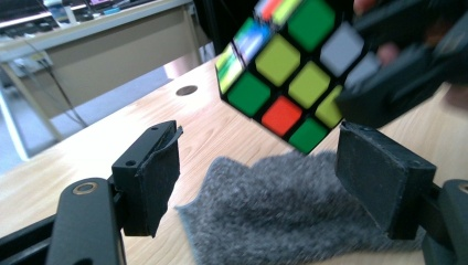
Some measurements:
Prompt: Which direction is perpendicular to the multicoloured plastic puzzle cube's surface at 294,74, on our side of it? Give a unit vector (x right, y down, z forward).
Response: (0.05, 0.53, -0.84)

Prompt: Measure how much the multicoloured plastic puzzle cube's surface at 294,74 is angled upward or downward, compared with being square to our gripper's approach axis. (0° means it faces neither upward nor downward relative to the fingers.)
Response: downward by 15°

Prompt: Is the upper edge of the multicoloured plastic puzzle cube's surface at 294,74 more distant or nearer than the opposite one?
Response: nearer

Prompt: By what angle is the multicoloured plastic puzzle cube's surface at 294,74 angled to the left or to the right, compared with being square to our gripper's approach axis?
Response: to the right by 3°

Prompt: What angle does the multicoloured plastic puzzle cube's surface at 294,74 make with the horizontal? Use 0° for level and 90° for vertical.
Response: 87°

